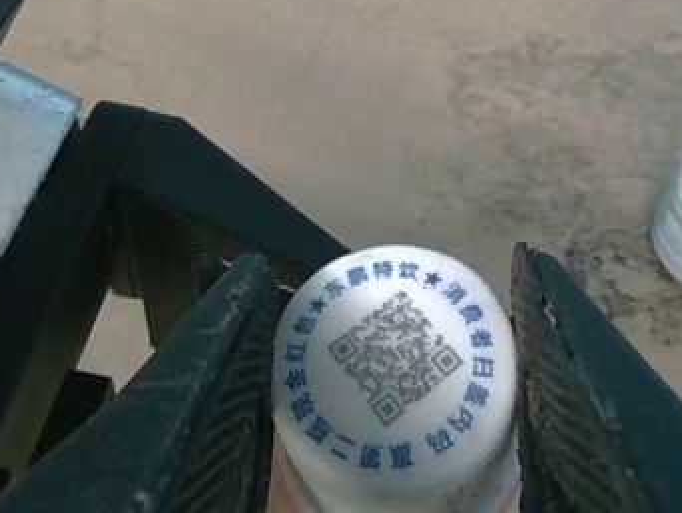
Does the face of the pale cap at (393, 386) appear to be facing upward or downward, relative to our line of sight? upward
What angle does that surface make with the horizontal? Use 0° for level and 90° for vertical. 8°
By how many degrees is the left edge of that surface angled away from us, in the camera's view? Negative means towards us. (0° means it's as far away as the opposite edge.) 0
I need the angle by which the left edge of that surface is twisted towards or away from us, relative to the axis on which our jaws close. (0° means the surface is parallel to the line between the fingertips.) 1° towards us
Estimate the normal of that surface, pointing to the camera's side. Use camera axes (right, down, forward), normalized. [-0.06, -0.41, -0.91]
